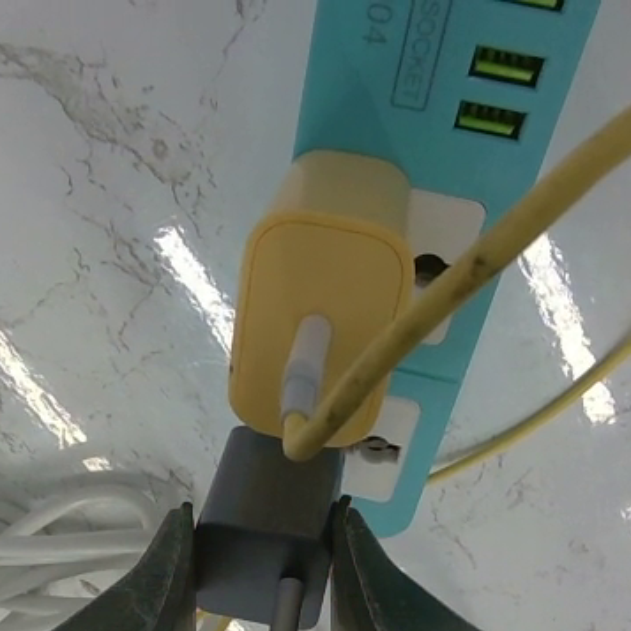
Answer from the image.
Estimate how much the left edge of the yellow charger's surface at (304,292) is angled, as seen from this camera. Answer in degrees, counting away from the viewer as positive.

4

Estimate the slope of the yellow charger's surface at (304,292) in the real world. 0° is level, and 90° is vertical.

7°.

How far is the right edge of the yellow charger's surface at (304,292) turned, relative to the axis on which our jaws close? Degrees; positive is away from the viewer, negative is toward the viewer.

-6

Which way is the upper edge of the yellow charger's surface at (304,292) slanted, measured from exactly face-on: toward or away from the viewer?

Toward.

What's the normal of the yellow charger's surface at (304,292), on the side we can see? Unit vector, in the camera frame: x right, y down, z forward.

[-0.05, 0.35, -0.94]

